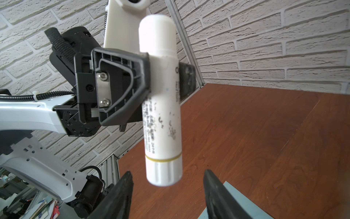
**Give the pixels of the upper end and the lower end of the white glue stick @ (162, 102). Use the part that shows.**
(160, 14) and (163, 186)

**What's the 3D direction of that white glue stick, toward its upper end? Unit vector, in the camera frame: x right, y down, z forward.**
[0.00, -0.98, -0.21]

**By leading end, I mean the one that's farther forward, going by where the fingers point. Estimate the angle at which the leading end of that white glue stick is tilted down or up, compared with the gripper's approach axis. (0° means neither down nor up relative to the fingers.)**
up by 74°

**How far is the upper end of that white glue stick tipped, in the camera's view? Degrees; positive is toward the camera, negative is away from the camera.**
13

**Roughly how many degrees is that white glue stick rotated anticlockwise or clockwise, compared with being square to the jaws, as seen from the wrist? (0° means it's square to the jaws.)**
anticlockwise by 1°

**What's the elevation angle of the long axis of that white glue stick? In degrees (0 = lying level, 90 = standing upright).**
58°

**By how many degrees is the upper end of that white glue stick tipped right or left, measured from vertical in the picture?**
left by 1°

